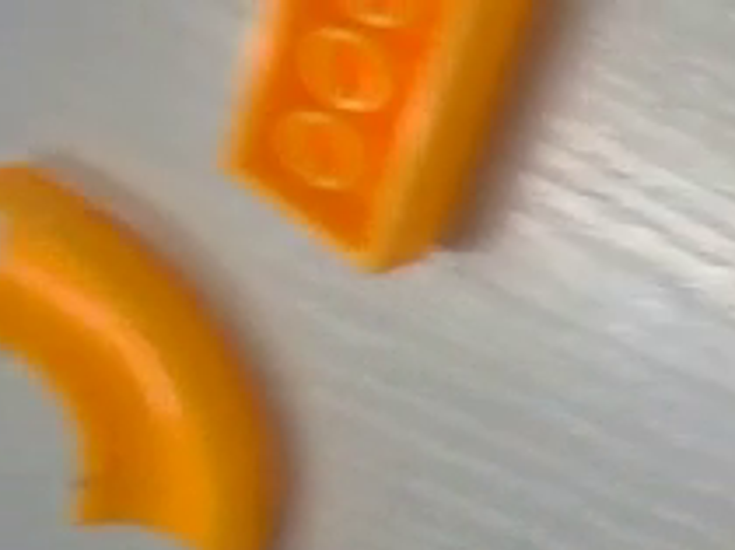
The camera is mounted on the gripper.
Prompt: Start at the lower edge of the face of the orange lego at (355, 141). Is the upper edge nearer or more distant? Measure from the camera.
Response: nearer

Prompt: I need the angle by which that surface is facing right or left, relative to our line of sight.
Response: 28° left

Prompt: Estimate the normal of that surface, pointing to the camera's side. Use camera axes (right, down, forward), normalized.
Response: (-0.46, 0.22, -0.86)

